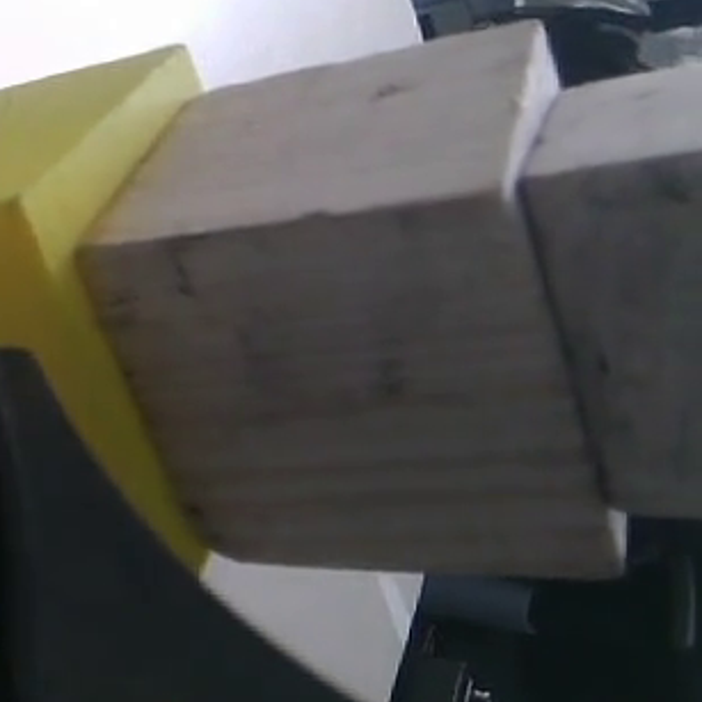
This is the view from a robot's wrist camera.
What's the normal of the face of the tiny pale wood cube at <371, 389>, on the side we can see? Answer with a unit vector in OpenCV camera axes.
(-0.21, 0.51, -0.84)
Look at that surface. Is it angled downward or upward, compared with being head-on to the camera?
Down
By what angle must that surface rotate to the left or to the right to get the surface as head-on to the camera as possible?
Turn it right by 13 degrees
